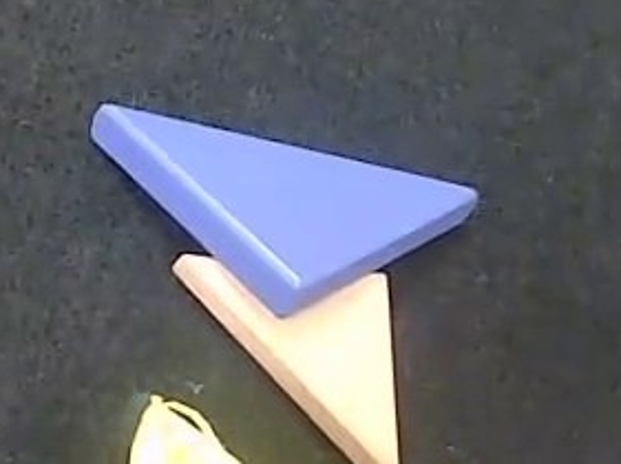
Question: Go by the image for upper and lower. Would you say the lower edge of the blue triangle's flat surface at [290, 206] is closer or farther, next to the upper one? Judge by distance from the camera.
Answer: Closer

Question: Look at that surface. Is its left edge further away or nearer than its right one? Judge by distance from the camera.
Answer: Nearer

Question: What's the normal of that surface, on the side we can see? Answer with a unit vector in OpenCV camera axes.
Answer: x=0.38, y=-0.59, z=-0.71

